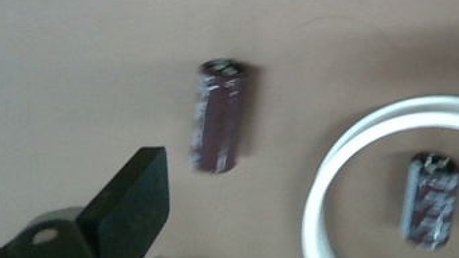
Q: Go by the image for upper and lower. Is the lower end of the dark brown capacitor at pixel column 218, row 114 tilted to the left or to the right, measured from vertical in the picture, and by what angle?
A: 4 degrees left.
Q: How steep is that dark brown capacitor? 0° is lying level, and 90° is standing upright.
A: 2 degrees.
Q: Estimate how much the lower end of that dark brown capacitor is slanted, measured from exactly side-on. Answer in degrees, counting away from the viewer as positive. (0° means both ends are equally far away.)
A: 22
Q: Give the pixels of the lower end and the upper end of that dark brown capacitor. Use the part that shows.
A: column 214, row 172 and column 222, row 59
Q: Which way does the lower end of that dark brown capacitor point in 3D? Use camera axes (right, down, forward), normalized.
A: x=-0.04, y=0.92, z=0.40
